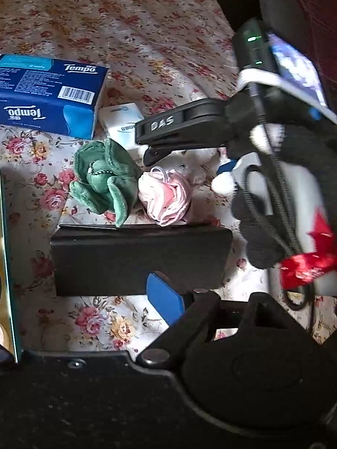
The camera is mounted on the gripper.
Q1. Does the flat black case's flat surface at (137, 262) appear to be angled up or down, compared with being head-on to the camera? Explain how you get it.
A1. Normal (right, down, forward): (0.28, 0.43, -0.86)
Result: Down

